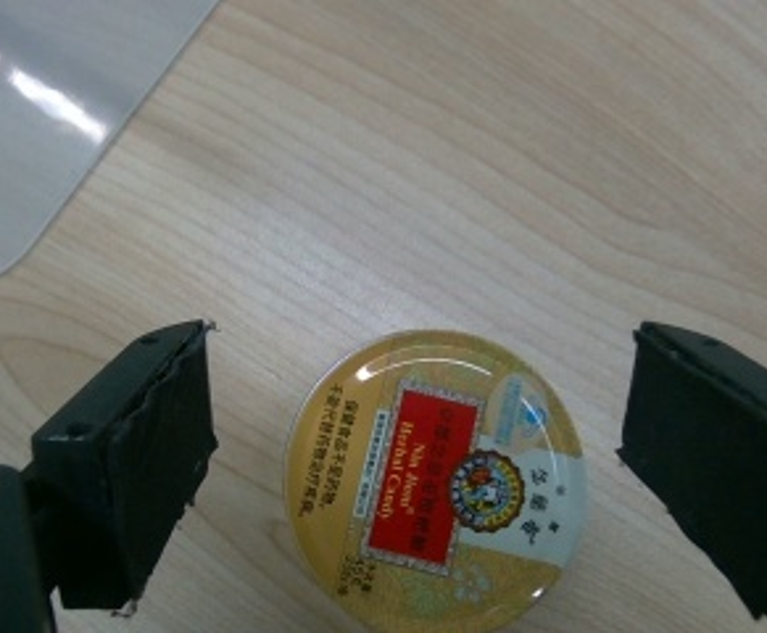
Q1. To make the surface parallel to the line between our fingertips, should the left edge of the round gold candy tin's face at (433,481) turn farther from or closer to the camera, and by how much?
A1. turn it farther from the camera by 2 degrees

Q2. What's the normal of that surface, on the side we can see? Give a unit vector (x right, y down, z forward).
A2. [0.06, -0.15, -0.99]

